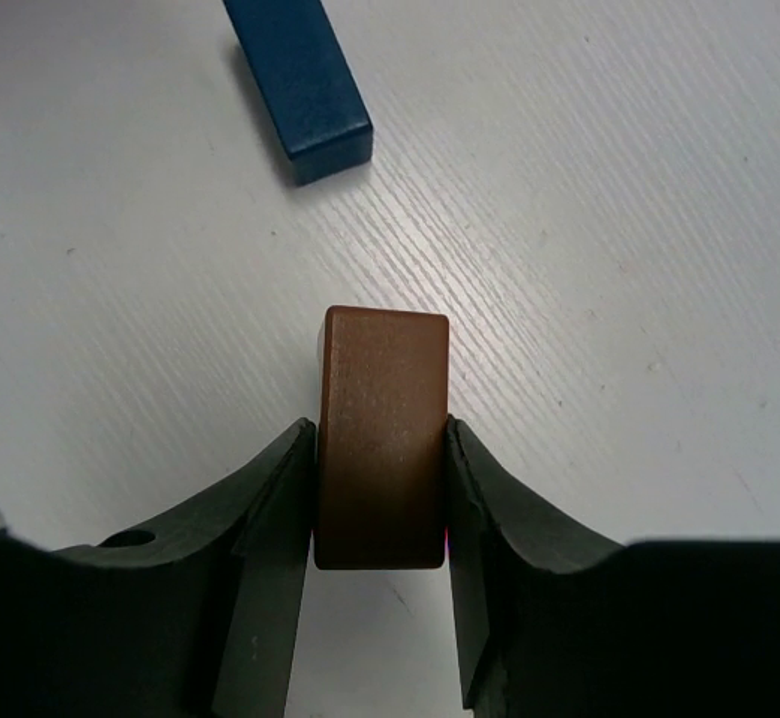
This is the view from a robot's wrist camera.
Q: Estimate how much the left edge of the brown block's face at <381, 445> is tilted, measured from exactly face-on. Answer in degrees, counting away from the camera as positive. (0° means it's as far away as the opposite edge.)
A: -9
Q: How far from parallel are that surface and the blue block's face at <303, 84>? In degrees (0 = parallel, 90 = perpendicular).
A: 9°
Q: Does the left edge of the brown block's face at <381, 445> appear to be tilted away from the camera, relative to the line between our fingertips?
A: no
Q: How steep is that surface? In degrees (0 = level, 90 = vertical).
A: 9°
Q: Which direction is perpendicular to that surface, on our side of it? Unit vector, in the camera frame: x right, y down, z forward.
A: x=0.17, y=-0.15, z=-0.97
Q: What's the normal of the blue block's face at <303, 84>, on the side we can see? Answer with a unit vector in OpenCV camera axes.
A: x=0.08, y=-0.04, z=-1.00
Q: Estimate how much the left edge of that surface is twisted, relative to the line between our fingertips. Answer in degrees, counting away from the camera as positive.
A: -6
